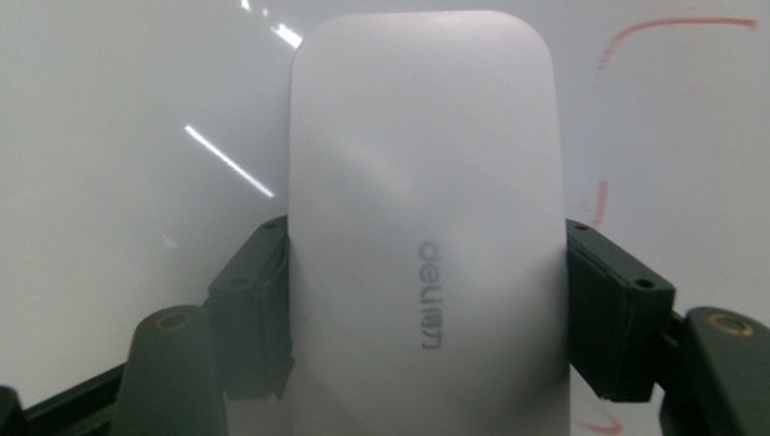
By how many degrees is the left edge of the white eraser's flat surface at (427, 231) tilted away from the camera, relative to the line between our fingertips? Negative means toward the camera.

0

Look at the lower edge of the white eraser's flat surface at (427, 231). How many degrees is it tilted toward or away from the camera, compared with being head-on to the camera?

2° toward

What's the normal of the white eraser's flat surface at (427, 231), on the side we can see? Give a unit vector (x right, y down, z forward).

x=0.01, y=-0.07, z=-1.00

